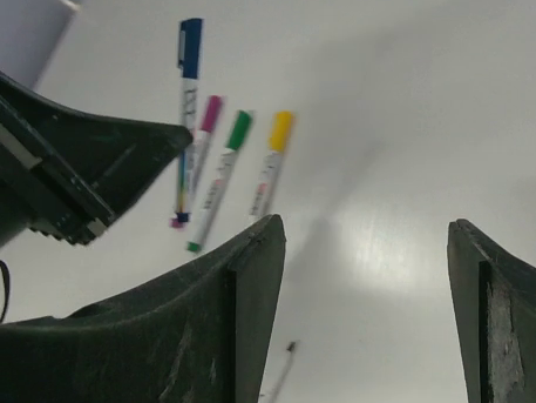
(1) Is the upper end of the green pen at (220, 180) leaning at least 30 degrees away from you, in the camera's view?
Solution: no
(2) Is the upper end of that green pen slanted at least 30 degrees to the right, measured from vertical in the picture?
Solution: no
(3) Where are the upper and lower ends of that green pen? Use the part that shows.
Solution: (247, 111) and (193, 251)
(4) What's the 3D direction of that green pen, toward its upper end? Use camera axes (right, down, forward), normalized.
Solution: (0.30, -0.92, 0.23)
